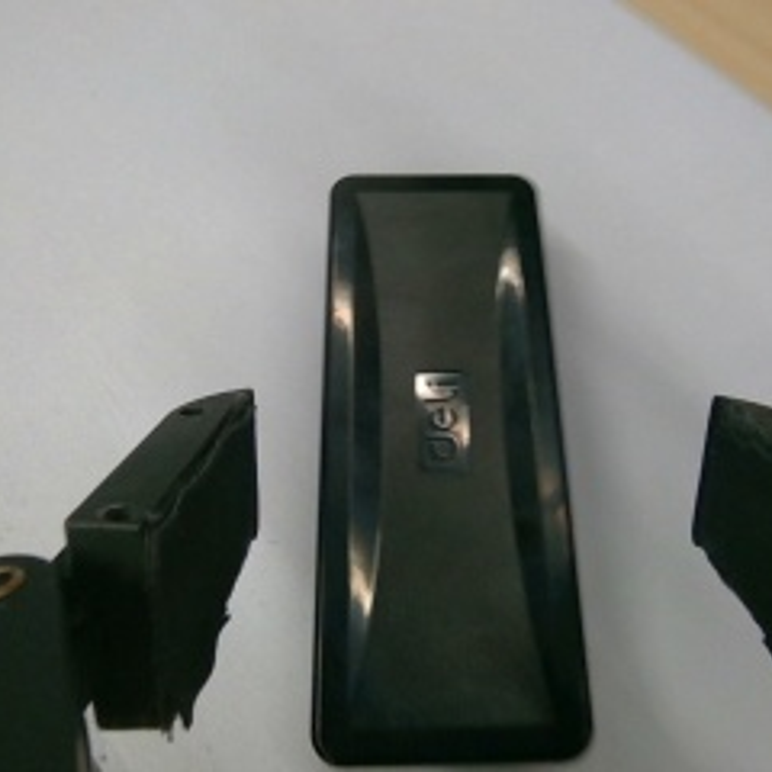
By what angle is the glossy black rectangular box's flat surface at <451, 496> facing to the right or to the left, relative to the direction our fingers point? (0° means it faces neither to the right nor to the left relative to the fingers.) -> right by 1 degree
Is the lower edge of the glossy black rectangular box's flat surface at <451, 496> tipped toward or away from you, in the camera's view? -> toward
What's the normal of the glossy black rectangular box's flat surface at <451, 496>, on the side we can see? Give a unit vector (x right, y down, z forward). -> [-0.01, -0.38, -0.92]
